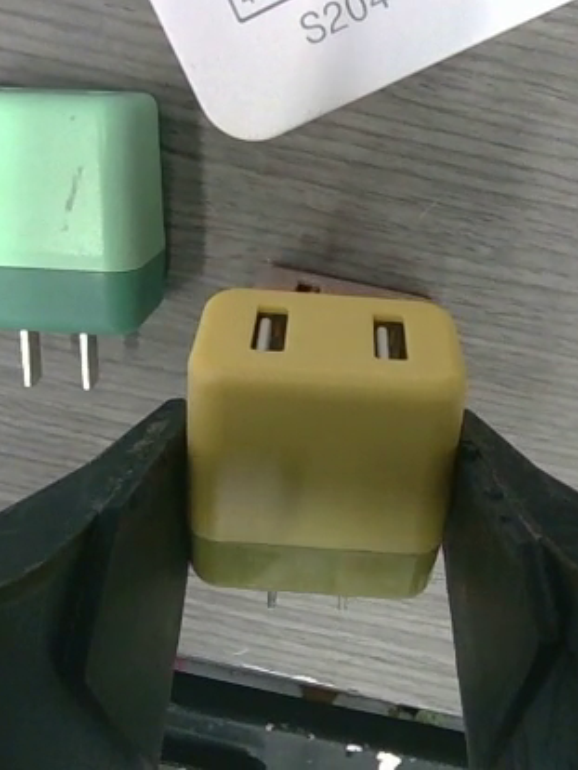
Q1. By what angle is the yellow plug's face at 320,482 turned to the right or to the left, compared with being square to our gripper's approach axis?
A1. 1 deg left.

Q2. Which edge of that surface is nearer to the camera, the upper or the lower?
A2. Upper.

